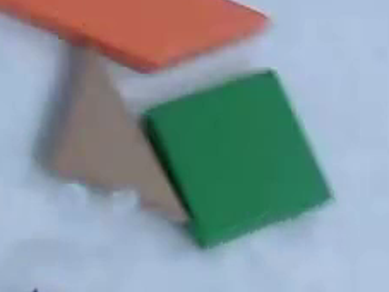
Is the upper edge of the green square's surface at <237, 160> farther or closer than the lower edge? farther
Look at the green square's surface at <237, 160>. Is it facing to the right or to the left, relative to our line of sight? to the right
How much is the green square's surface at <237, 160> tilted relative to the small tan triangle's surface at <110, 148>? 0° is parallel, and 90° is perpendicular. 0 degrees
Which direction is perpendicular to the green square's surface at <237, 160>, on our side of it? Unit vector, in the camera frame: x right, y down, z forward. (0.26, -0.31, -0.91)
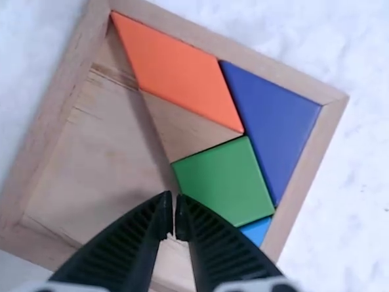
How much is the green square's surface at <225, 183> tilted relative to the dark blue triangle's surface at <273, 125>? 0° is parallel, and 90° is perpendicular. 3 degrees
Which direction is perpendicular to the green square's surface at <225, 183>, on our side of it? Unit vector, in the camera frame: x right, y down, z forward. (0.05, 0.01, -1.00)
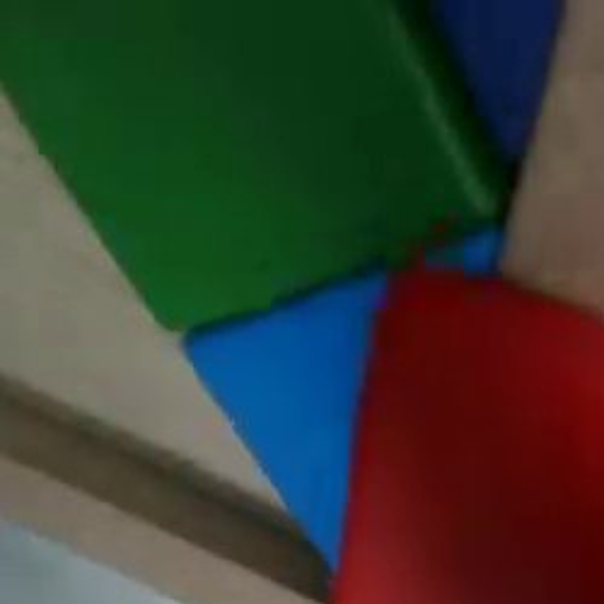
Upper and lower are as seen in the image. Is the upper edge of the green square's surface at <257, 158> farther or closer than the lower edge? closer
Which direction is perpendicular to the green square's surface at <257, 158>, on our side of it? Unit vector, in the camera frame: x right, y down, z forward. (-0.48, 0.42, -0.77)
